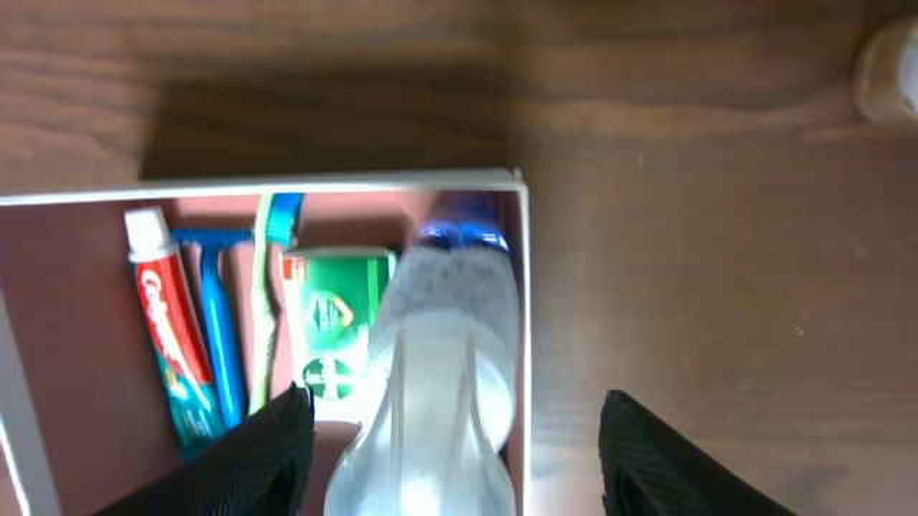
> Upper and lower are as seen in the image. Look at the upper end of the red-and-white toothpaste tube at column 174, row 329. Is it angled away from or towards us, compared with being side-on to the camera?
towards
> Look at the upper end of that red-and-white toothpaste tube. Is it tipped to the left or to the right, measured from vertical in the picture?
left
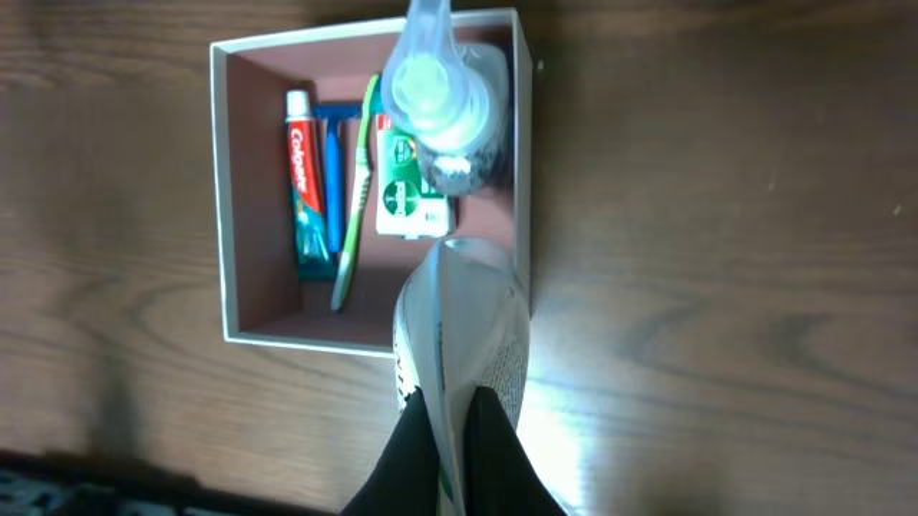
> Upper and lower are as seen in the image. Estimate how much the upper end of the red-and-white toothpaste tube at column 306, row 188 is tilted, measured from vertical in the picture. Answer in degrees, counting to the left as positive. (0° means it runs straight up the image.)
5
